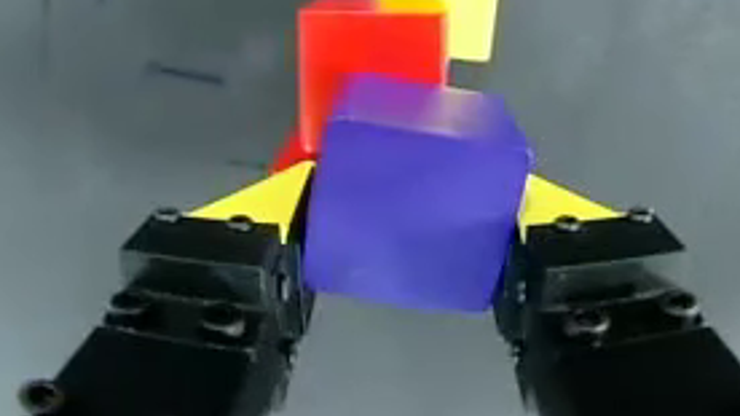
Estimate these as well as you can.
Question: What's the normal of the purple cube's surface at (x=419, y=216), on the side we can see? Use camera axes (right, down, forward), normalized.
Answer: (-0.10, 0.45, -0.89)

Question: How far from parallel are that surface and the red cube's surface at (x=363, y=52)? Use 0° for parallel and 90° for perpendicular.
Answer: 3°.

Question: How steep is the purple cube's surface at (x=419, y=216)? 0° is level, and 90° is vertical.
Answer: 3°.

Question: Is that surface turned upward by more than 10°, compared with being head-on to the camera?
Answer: No.

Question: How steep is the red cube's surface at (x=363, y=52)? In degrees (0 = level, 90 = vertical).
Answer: 1°.

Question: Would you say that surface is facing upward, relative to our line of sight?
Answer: No.

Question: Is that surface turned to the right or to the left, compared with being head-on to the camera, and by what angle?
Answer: 4° to the left.

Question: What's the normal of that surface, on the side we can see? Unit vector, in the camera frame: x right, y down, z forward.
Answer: (-0.06, 0.48, -0.88)

